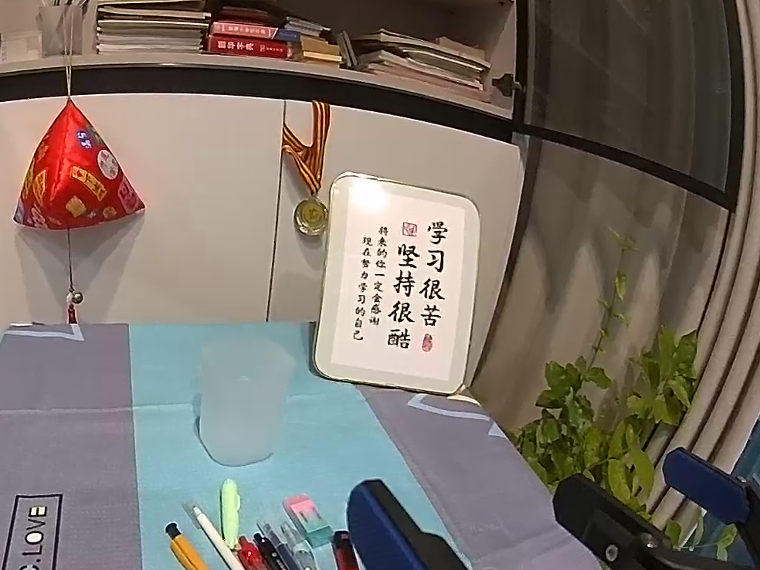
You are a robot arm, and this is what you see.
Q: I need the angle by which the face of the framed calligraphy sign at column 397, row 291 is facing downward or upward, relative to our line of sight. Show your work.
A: Normal (right, down, forward): (0.21, -0.08, -0.97)
Result: 4° up
